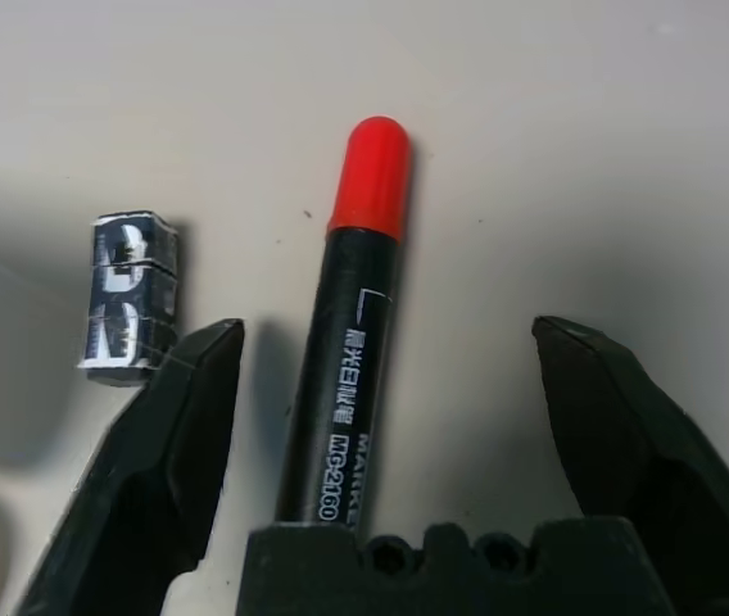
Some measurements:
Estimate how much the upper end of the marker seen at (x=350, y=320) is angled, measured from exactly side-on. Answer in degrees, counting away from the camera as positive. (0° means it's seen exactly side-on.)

13

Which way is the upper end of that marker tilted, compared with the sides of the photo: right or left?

right

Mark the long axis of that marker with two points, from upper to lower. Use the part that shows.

(x=384, y=117) and (x=316, y=527)

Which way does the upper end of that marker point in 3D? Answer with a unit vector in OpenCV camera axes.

(0.15, -0.96, 0.22)

